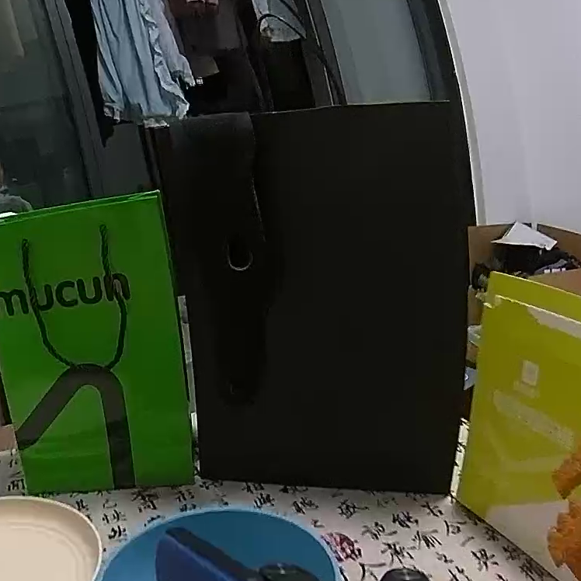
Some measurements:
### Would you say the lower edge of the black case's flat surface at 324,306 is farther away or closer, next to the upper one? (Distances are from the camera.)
farther away

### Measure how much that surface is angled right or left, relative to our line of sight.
1 deg left

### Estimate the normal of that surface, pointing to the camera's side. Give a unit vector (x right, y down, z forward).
x=-0.08, y=0.25, z=-0.97

